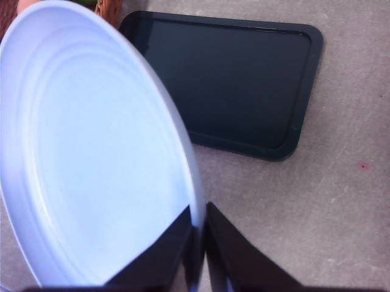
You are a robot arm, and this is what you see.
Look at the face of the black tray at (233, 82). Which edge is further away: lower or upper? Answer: upper
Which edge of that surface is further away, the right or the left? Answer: left
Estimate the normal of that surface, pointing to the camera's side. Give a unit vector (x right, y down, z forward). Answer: x=-0.28, y=-0.25, z=-0.93
